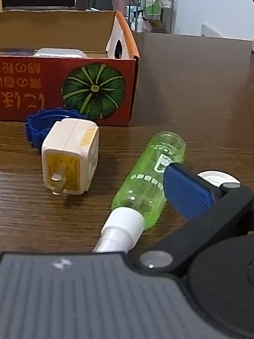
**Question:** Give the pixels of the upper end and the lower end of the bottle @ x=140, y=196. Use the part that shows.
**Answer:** x=168, y=131 and x=108, y=259

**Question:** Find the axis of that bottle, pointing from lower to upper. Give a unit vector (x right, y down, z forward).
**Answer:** x=0.35, y=-0.65, z=0.67

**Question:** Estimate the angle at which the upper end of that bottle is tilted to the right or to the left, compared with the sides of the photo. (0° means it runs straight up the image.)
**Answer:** to the right by 25°

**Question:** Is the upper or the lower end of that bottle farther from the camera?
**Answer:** the upper end

